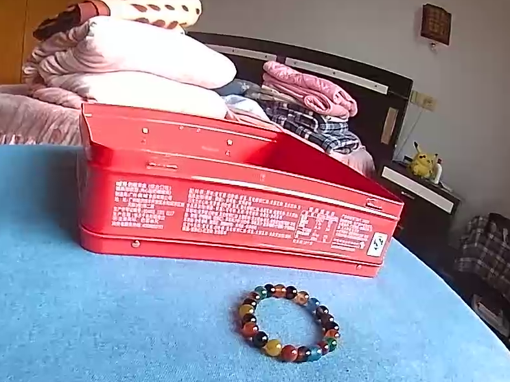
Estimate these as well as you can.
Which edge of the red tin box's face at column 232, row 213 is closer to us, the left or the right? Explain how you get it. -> Normal (right, down, forward): x=0.39, y=0.33, z=-0.86
Result: left
